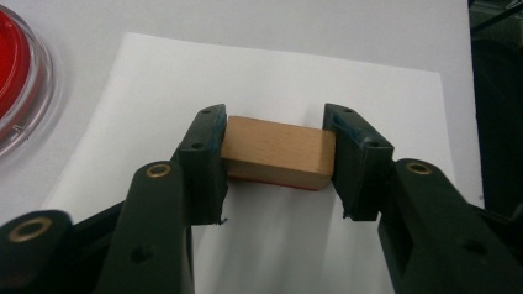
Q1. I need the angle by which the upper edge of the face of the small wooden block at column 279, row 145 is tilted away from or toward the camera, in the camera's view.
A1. 23 deg away.

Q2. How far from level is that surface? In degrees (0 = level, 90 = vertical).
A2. 2 deg.

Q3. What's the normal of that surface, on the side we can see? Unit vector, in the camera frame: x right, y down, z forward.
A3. (0.04, -0.38, -0.93)

